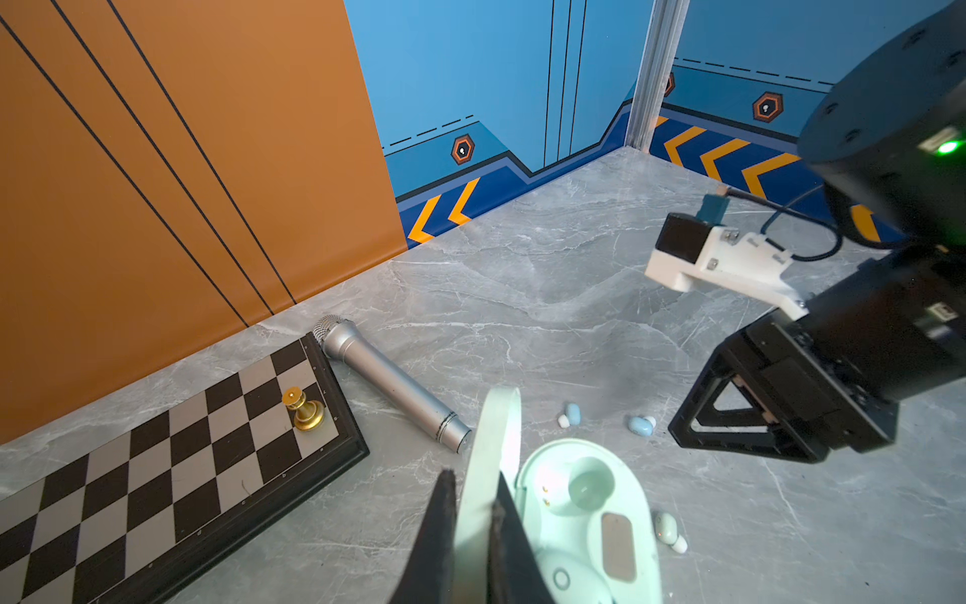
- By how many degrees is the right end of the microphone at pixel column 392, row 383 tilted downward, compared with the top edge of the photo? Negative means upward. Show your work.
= Ends: right column 466, row 442; left column 318, row 321
Result: 39
